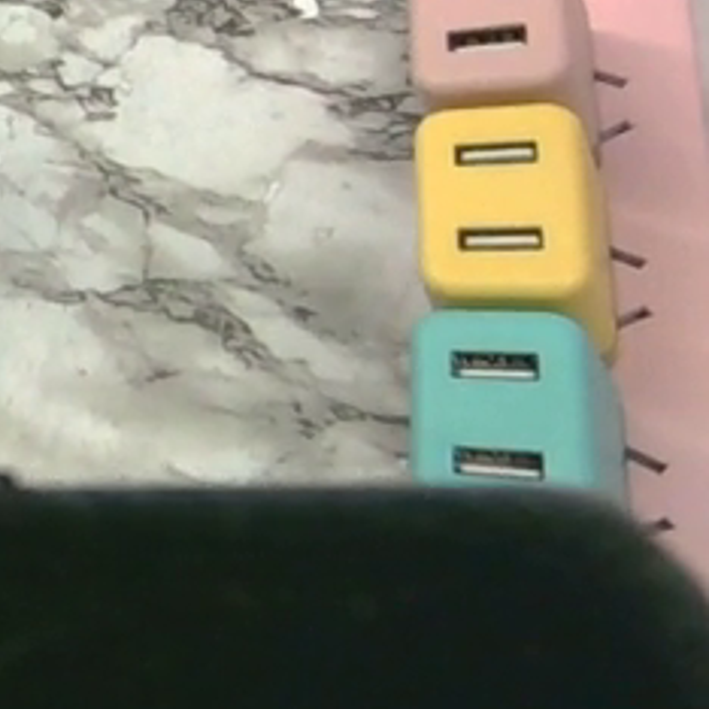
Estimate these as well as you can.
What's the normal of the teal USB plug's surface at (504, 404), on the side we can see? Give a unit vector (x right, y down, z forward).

x=-0.20, y=-0.33, z=-0.92

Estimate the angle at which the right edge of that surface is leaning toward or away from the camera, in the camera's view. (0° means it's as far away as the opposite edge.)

8 degrees toward the camera

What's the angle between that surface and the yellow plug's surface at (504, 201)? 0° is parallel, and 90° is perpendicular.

1 degree

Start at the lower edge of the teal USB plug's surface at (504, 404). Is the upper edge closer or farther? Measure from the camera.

farther

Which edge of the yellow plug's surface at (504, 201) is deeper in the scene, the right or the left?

the left edge

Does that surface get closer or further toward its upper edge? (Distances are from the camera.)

further

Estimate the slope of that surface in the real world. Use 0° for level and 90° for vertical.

2 degrees

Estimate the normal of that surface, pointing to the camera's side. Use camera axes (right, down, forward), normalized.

x=-0.19, y=-0.34, z=-0.92

